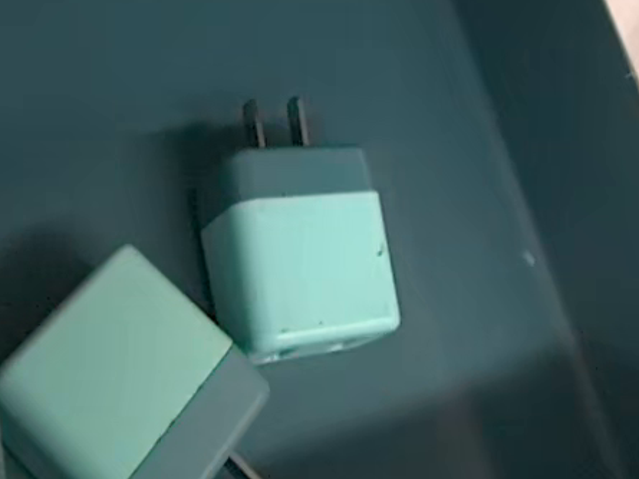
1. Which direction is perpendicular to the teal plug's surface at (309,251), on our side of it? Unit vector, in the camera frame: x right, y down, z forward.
x=0.47, y=-0.25, z=-0.84
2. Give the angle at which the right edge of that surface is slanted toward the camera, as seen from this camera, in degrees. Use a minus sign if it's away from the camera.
-29
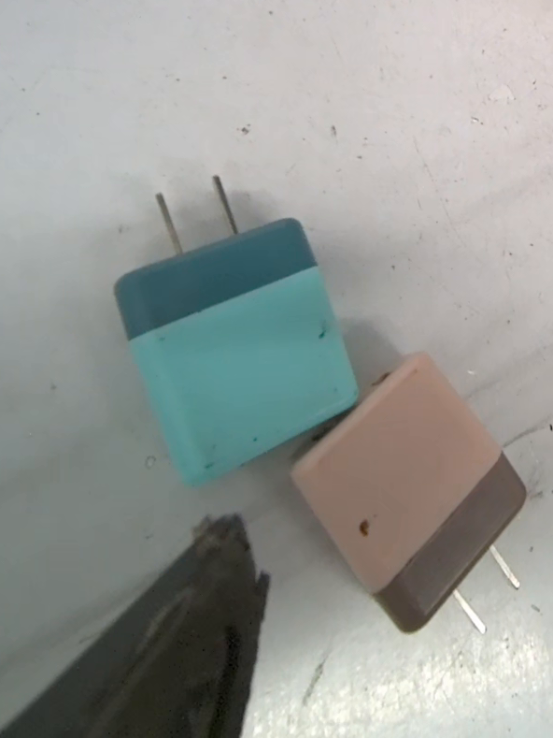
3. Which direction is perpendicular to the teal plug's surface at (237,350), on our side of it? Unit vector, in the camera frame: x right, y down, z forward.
x=0.17, y=0.04, z=-0.98
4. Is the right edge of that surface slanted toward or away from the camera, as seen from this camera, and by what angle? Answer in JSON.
{"direction": "away", "degrees": 7}
